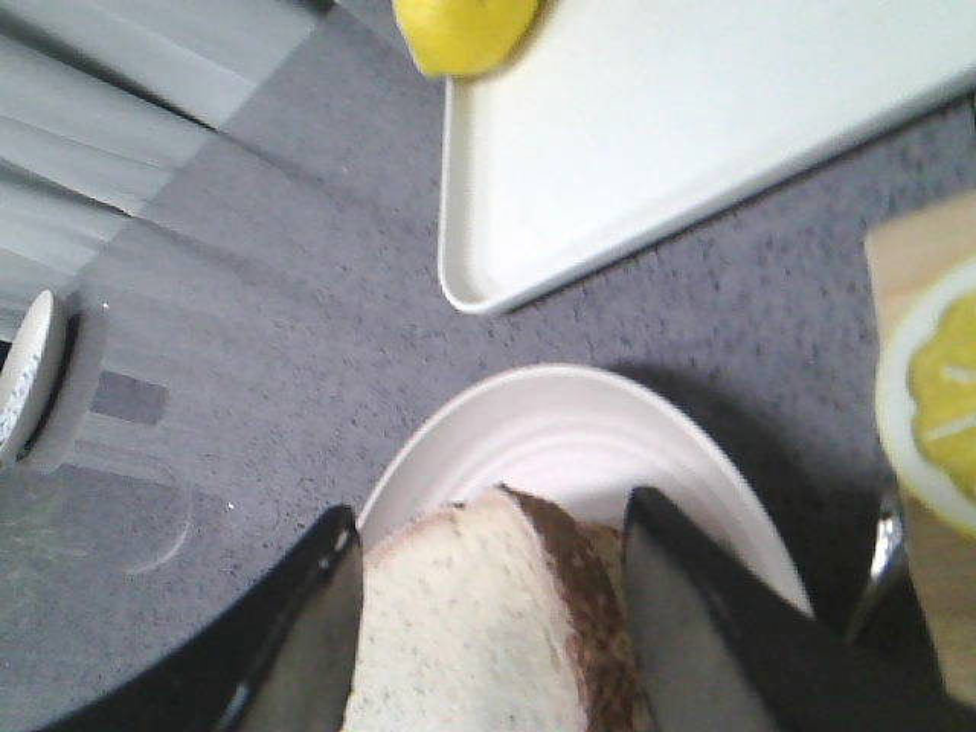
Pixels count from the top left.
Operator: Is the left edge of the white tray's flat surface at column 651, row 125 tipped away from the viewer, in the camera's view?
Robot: Yep.
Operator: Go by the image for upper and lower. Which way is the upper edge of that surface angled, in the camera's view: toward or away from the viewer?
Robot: Away from the viewer.
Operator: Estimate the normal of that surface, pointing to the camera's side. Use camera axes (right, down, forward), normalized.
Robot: [-0.72, -0.32, -0.62]
